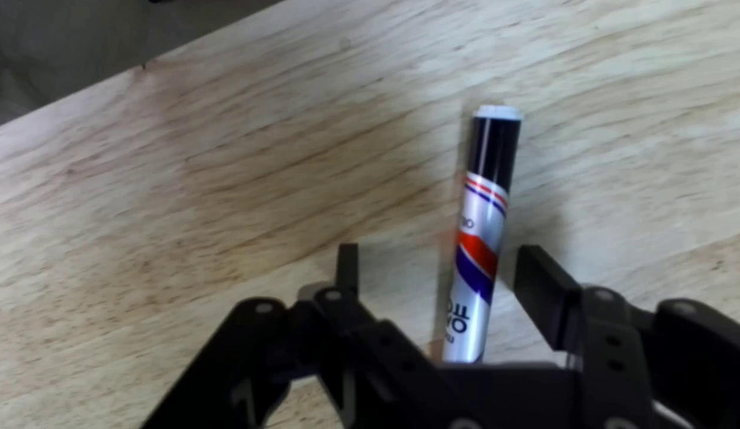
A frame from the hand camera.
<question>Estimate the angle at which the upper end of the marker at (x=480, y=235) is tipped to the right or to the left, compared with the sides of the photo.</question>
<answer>7 degrees to the right</answer>
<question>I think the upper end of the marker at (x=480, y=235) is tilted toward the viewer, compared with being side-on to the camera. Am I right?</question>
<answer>yes</answer>
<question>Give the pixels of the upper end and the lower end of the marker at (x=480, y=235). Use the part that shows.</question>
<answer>(x=497, y=105) and (x=463, y=365)</answer>
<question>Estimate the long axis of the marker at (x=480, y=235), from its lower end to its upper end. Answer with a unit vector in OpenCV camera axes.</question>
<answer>[0.07, -0.97, -0.21]</answer>
